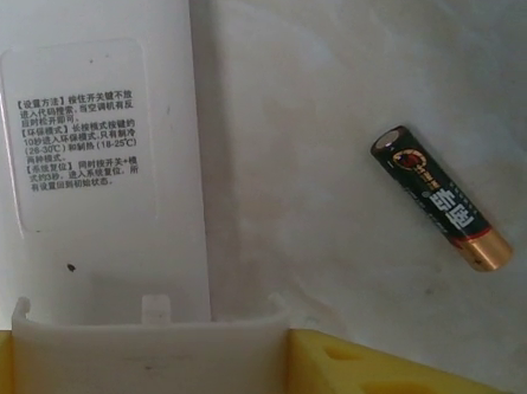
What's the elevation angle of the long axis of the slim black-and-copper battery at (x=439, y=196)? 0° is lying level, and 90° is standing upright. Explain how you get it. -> Ends: upper (x=385, y=133); lower (x=500, y=267)
Axis, lower to upper (right, down, forward): [-0.64, -0.71, -0.29]
Up: [0.21, 0.21, -0.96]
Result: 1°.
